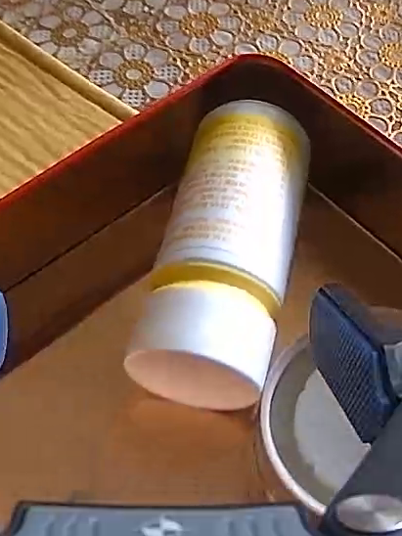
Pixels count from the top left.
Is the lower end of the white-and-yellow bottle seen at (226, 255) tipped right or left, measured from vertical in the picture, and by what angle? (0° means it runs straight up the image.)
Left by 15 deg
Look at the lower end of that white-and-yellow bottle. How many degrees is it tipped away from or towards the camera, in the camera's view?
Towards by 31 deg
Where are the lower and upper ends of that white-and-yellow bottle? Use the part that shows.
(183, 405) and (266, 103)
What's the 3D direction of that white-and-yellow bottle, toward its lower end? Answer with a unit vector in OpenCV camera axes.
(-0.25, 0.85, -0.46)
